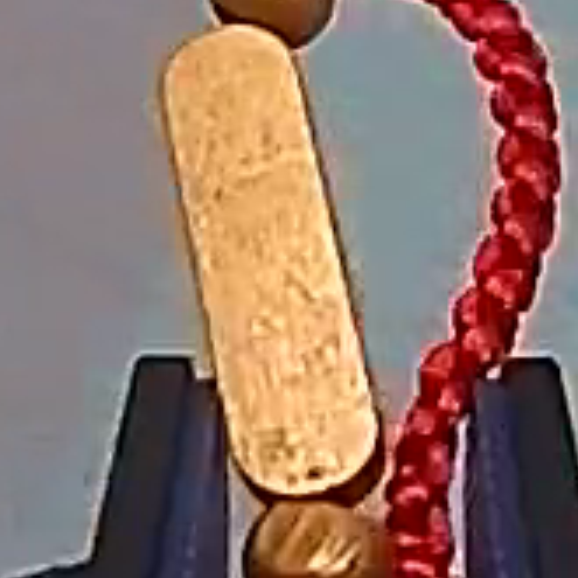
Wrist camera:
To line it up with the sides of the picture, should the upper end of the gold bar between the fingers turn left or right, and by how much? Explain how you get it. Ends: upper x=211, y=27; lower x=320, y=499
Result: Turn it right by 13 degrees.
